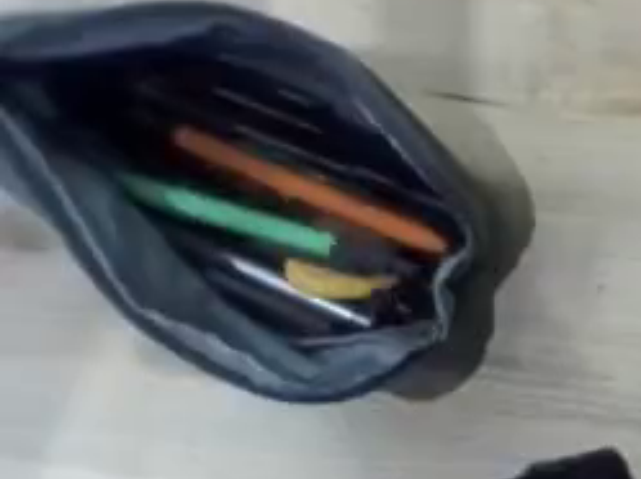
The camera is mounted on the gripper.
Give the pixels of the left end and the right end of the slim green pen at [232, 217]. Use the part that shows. [117, 182] and [336, 248]
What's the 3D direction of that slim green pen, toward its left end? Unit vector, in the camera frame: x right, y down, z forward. [-0.83, -0.25, 0.49]
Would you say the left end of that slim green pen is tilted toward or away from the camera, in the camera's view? away from the camera
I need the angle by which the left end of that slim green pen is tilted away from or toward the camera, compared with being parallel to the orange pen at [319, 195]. 0 degrees
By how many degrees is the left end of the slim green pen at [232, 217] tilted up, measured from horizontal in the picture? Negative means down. 17
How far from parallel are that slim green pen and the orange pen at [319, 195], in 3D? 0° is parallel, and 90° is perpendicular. 6 degrees
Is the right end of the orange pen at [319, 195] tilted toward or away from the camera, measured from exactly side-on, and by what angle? 31 degrees toward the camera
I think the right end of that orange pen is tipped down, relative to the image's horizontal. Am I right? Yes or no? yes
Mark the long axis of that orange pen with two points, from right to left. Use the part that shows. [447, 248] and [171, 134]
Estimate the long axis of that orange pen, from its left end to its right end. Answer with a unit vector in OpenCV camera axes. [0.80, 0.34, -0.50]
